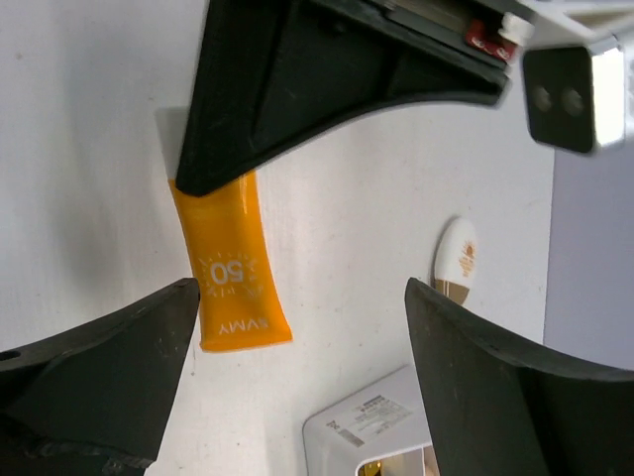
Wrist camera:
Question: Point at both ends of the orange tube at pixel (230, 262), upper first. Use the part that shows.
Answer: (211, 172) and (248, 352)

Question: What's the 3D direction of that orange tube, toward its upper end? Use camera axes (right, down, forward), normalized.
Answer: (-0.09, -0.91, -0.40)

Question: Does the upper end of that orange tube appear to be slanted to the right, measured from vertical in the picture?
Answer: Nope.

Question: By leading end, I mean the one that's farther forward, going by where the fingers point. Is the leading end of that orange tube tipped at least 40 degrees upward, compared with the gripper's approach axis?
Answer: Yep.

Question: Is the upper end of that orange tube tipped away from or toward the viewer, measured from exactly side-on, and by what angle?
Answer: 26 degrees toward.

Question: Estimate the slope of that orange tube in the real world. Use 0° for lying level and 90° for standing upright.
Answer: 11 degrees.

